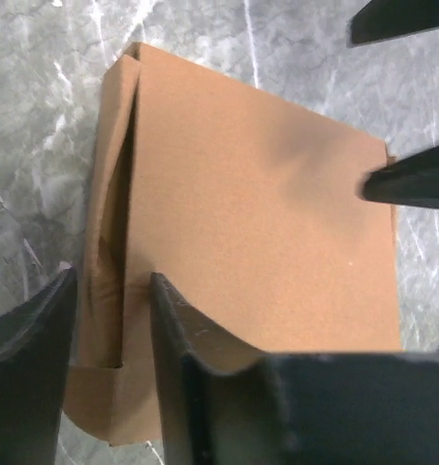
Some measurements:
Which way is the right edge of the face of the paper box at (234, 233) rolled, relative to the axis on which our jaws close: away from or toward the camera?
away from the camera
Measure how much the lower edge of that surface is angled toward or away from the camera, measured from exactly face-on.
3° toward the camera
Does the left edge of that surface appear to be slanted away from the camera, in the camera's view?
no
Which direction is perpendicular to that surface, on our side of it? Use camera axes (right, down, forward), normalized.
x=0.62, y=-0.04, z=-0.78
